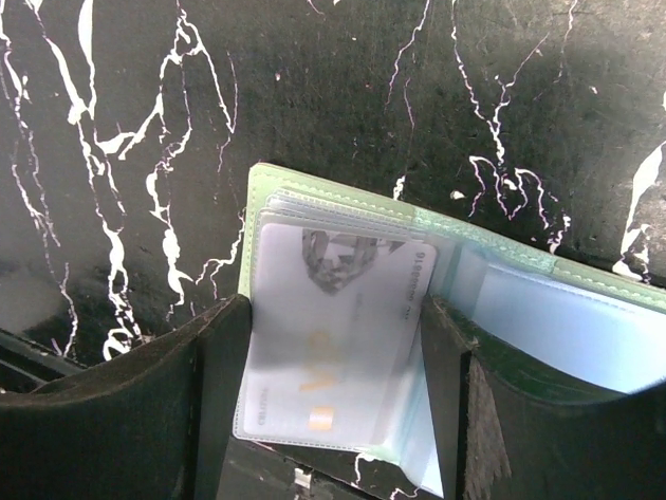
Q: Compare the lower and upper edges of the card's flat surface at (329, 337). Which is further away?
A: The lower edge
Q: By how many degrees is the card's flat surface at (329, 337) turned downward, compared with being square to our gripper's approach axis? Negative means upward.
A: -29
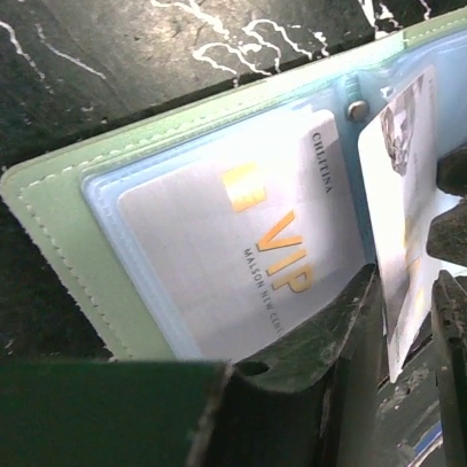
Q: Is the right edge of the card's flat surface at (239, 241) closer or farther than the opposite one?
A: Farther
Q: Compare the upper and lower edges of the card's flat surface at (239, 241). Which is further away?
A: The lower edge
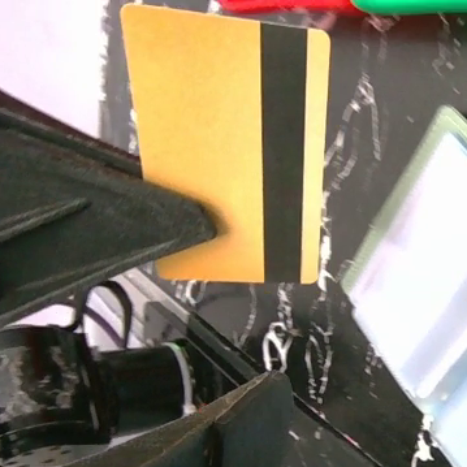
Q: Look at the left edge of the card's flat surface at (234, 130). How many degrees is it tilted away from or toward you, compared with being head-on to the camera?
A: Away from me by 7 degrees
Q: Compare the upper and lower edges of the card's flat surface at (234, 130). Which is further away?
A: The lower edge
